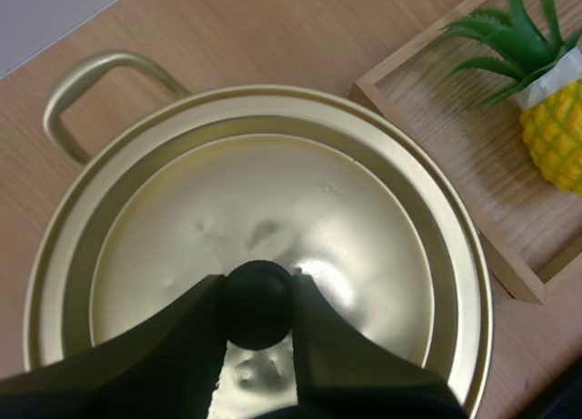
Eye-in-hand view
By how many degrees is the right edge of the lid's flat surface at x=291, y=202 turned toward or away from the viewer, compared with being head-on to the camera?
toward the viewer by 2 degrees

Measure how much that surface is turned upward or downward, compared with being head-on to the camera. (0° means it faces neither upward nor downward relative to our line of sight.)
upward by 7 degrees

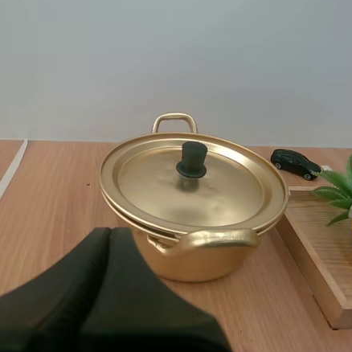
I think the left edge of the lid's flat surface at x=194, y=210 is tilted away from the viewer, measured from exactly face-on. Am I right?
no

